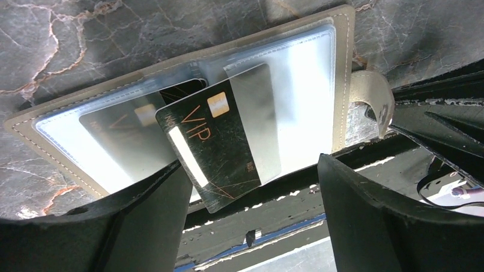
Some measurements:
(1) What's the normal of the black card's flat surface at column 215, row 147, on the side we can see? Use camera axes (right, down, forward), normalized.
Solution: x=0.50, y=0.49, z=-0.71
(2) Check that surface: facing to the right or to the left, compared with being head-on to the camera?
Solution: to the right
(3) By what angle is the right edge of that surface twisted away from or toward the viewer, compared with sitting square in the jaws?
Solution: 33° away from the viewer
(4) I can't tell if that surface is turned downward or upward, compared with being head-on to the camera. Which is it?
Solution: downward
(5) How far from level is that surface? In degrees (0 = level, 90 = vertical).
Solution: 18°
